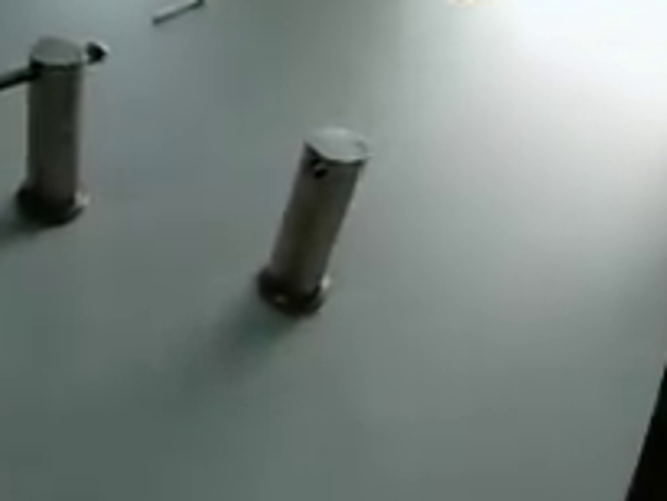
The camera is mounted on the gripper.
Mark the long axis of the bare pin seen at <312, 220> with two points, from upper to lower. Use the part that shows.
<341, 129> and <284, 312>
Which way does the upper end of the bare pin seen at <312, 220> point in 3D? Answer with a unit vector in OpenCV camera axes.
[0.25, -0.70, -0.67]
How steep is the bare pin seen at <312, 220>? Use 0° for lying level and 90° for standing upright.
88 degrees
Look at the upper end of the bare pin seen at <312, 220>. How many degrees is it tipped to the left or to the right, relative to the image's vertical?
17 degrees to the right
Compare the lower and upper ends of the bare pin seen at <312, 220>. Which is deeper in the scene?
the lower end
